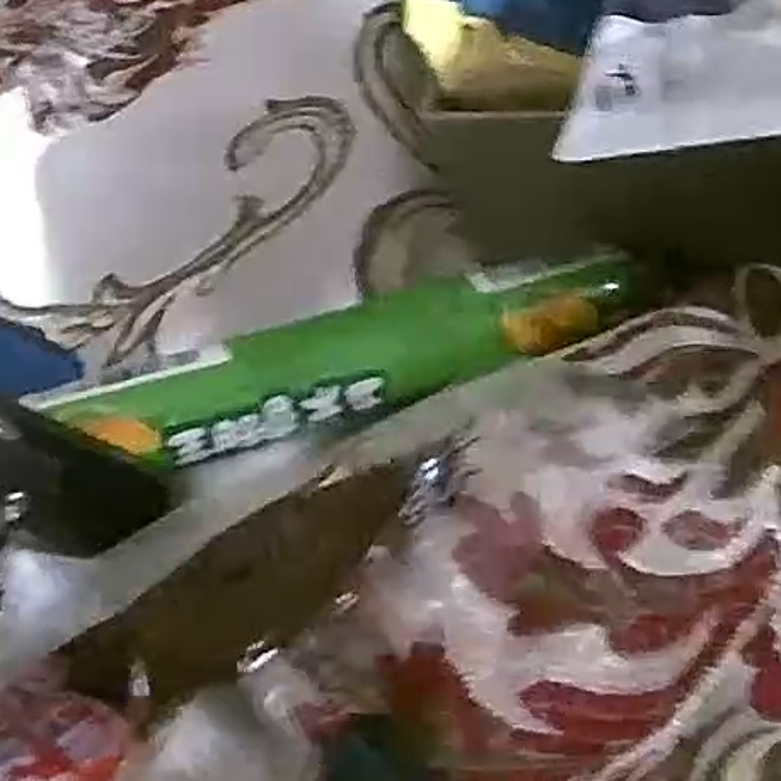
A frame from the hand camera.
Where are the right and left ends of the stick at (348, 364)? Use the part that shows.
(640, 273) and (54, 457)
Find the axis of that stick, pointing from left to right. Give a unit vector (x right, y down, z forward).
[0.91, -0.29, 0.31]
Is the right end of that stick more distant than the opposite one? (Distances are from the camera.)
Yep
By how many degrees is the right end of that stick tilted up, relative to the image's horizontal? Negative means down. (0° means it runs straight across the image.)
17
